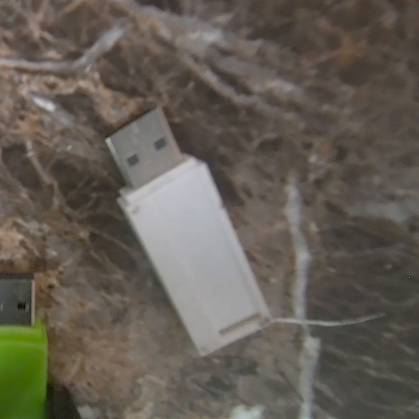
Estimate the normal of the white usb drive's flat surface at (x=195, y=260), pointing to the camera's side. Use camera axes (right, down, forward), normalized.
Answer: [0.43, 0.29, -0.85]
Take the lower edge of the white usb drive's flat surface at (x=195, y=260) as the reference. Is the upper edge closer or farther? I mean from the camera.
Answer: Closer
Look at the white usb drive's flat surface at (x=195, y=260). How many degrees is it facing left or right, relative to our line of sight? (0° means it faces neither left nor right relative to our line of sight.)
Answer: 26° right
